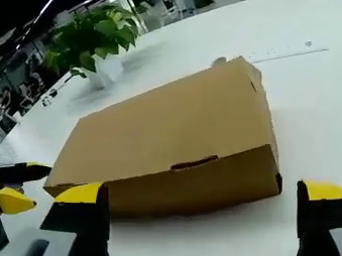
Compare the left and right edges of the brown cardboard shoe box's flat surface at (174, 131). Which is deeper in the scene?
Left.
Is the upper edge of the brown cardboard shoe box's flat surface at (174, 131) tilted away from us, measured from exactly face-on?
Yep.
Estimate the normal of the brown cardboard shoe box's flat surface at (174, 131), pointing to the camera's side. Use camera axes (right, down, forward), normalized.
x=-0.47, y=-0.67, z=-0.57
